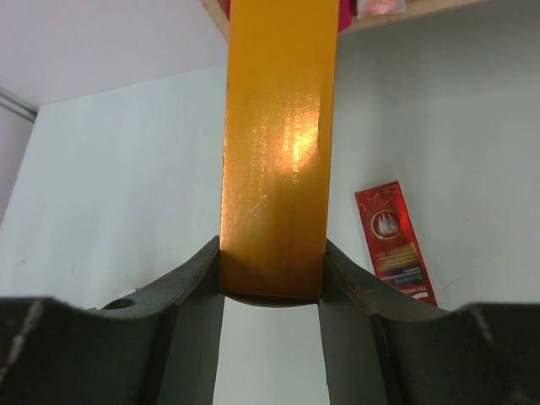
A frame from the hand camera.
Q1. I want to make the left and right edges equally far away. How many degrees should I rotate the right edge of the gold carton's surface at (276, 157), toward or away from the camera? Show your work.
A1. Normal (right, down, forward): [-0.07, 0.01, -1.00]
Result: turn it away from the camera by 3°

